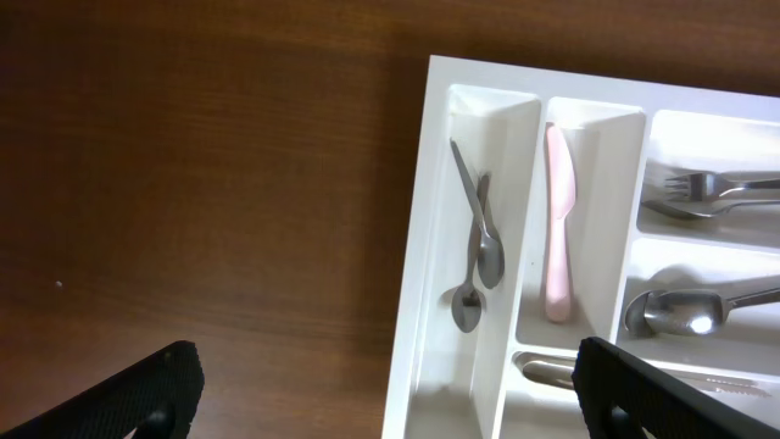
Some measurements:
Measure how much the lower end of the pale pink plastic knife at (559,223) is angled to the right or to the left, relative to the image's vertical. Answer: 1° left
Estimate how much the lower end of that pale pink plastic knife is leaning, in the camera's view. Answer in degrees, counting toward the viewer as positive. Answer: -4
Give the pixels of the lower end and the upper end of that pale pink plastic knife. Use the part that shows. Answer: (556,320) and (561,125)
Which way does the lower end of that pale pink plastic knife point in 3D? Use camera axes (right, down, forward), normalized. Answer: (0.00, 1.00, 0.07)
